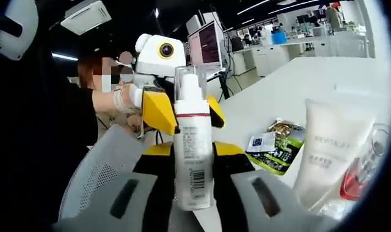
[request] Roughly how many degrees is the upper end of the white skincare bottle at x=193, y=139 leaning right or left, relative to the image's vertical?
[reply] 1 degree left
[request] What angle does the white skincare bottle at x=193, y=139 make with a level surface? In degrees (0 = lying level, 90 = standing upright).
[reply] 43 degrees
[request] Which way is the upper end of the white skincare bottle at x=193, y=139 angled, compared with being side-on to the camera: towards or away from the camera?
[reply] Away
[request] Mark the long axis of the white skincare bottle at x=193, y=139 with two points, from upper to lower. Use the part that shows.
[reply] x=192, y=66 and x=195, y=210
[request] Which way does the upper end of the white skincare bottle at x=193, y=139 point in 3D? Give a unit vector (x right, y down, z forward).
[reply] (-0.02, -0.95, 0.30)
